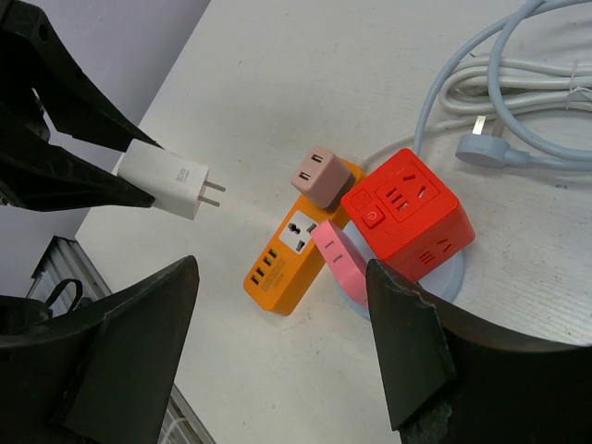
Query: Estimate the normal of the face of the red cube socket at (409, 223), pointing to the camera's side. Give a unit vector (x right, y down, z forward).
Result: (-0.53, -0.37, -0.76)
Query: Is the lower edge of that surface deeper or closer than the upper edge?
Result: Closer.
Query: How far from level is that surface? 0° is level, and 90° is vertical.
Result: 3°.
